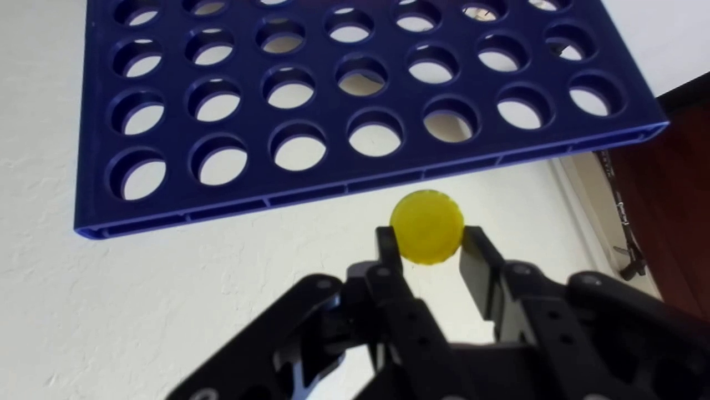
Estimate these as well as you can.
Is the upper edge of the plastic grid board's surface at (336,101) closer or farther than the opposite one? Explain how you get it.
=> Normal (right, down, forward): (-0.03, -0.38, -0.93)
Result: Farther.
